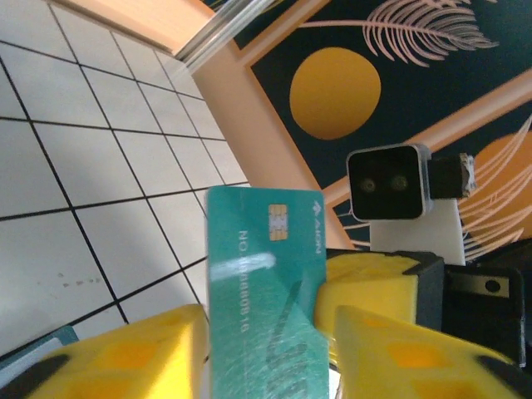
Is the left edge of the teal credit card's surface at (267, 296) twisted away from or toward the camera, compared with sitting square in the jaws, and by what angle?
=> toward by 43°
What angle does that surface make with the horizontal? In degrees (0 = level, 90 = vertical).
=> 33°
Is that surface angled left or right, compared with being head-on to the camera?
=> right
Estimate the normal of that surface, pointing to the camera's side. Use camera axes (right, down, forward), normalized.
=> [0.68, -0.03, -0.73]
